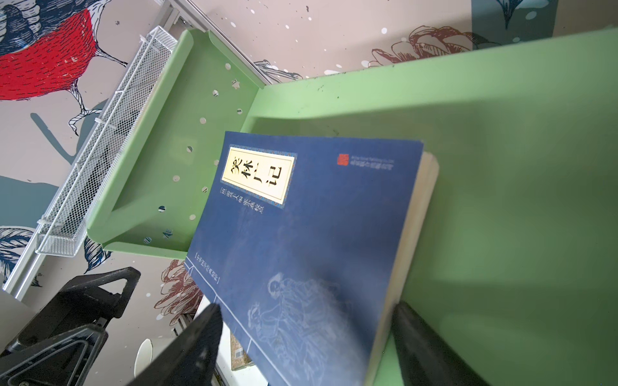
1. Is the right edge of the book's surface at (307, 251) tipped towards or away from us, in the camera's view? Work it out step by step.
Normal (right, down, forward): (-0.65, -0.22, -0.73)
Result: towards us
